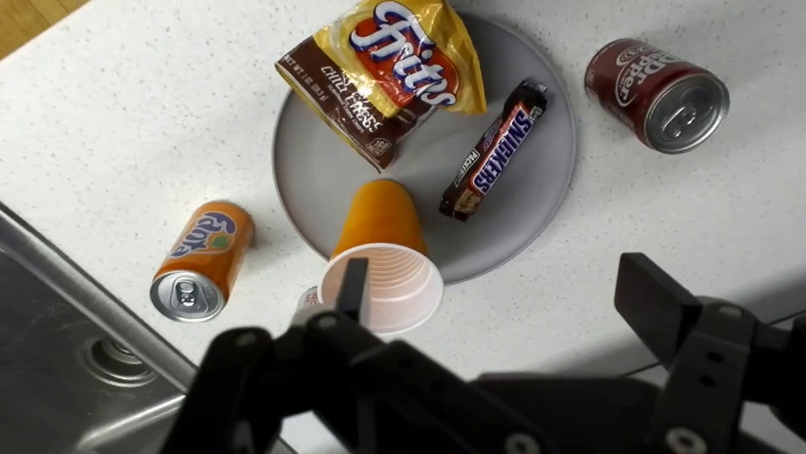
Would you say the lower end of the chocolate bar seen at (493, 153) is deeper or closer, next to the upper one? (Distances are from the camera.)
Deeper
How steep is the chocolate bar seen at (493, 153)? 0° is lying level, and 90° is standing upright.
1°
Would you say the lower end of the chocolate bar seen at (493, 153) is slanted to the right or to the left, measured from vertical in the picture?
To the left
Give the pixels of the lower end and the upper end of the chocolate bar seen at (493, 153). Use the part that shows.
(449, 218) and (540, 83)
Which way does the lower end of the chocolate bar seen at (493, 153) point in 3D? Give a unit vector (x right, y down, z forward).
x=-0.46, y=0.75, z=0.47
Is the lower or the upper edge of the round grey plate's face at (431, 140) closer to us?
The upper edge
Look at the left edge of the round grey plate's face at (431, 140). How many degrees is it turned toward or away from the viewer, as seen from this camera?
Toward the viewer by 7°
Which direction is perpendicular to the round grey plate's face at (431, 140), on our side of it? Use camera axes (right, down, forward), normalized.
x=0.05, y=0.55, z=-0.83
